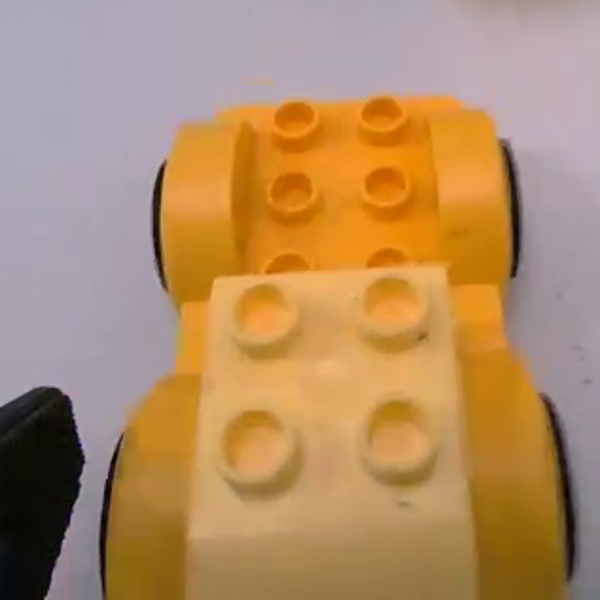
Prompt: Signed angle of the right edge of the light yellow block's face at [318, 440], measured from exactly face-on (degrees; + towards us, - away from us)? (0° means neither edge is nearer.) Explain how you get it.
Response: Normal (right, down, forward): x=-0.08, y=-0.50, z=-0.86
Result: 4

